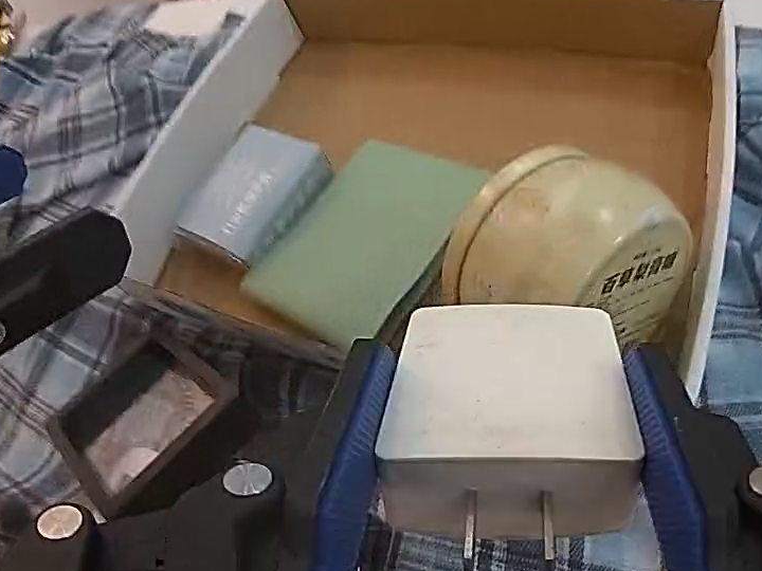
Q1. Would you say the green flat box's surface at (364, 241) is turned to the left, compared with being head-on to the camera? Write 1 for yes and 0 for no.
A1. 1

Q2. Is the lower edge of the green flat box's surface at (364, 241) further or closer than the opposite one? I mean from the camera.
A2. Closer.

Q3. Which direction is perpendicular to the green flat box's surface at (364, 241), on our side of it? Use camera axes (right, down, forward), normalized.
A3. (-0.29, -0.57, -0.77)

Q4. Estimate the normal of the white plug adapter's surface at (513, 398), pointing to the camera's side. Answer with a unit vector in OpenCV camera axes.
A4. (-0.11, -0.82, -0.56)

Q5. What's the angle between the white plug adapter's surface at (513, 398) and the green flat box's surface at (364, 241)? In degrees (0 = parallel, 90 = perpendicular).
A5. 21°.

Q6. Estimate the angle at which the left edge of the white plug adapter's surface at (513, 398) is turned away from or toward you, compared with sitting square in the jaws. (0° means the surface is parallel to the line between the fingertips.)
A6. Away by 1°.

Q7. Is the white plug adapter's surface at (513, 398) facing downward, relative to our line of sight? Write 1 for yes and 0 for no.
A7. 0

